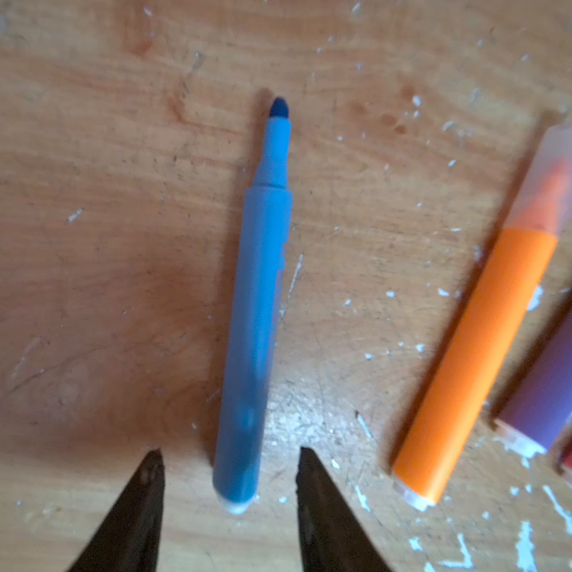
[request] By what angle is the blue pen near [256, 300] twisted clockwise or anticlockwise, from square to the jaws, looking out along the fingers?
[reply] 7 degrees clockwise.
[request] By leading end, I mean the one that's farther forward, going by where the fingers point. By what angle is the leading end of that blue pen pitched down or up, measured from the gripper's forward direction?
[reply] 68 degrees up.
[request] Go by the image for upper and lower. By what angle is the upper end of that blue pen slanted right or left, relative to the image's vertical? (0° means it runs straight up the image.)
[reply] 7 degrees right.
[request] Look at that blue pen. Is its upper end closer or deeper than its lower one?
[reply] Closer.
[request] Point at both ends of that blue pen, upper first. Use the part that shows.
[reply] [279, 97] and [232, 513]
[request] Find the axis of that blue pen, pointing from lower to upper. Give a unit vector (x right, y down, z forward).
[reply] (0.13, -0.99, -0.08)
